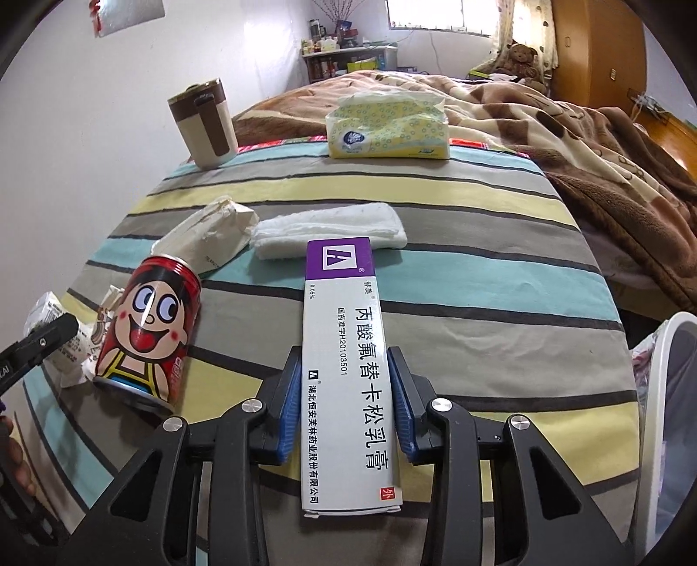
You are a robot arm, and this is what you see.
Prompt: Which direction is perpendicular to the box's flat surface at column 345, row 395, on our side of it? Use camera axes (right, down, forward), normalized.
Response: [-0.06, -0.64, -0.76]

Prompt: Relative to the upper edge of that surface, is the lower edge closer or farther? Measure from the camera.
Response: Closer

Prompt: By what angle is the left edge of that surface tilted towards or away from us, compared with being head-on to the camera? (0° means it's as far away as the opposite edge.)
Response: 4 degrees away from us

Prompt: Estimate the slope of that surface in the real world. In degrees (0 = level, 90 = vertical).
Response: 3 degrees

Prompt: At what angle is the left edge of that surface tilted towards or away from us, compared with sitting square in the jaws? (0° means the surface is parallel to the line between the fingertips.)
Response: 5 degrees away from us

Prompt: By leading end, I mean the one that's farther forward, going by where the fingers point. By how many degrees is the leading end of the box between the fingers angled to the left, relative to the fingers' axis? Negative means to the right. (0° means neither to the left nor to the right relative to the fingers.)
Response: 2

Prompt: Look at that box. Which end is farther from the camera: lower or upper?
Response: The upper end

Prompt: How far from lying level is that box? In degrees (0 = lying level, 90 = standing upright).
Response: 1 degree

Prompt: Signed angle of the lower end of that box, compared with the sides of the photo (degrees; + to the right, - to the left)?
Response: 2

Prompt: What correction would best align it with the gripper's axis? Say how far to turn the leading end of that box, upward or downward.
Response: Turn it 36 degrees downward

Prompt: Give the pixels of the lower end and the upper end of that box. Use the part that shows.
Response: column 350, row 516 and column 340, row 238

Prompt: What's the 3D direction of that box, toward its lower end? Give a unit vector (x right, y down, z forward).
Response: [0.04, 0.76, -0.65]

